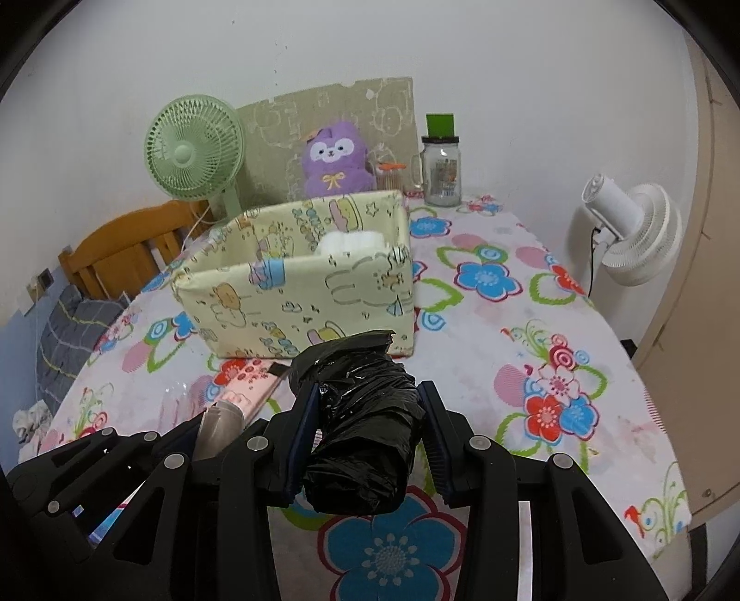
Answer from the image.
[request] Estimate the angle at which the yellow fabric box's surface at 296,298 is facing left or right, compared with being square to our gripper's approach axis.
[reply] 2° left
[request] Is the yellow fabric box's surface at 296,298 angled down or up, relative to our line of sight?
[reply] Down
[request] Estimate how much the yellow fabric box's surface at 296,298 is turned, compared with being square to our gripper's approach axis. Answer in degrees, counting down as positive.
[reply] 26
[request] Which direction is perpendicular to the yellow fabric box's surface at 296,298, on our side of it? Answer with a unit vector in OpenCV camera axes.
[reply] x=-0.03, y=0.60, z=-0.80
